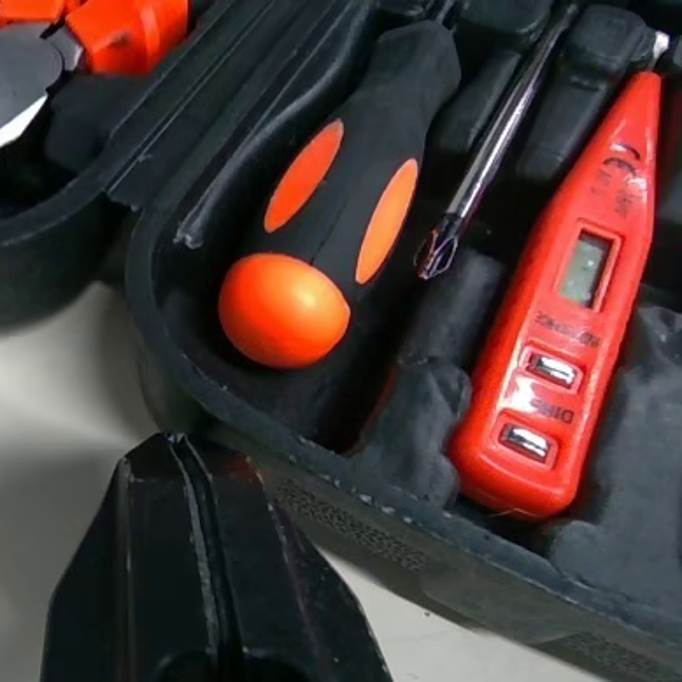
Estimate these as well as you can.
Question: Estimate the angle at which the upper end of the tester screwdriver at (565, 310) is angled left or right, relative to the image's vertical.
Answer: 20 degrees right.

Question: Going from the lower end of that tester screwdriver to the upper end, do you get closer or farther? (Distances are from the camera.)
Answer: Farther.

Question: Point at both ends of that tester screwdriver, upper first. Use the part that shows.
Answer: (650, 71) and (494, 511)

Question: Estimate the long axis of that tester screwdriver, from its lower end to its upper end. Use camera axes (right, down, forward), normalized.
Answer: (0.35, -0.73, 0.59)

